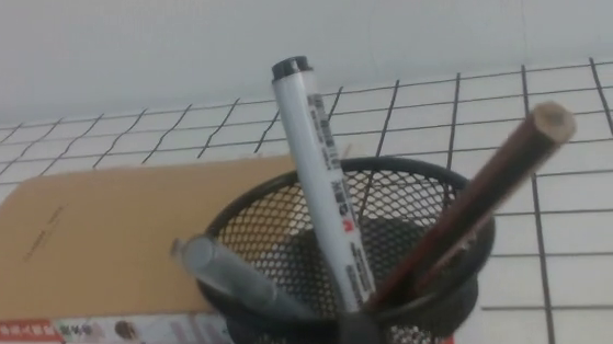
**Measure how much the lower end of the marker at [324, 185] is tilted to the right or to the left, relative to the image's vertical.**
16° right

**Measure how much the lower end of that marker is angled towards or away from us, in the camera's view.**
5° towards

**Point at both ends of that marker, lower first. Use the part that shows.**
[360, 310] and [287, 59]

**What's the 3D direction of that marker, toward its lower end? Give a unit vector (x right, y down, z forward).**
(0.28, 0.95, -0.11)

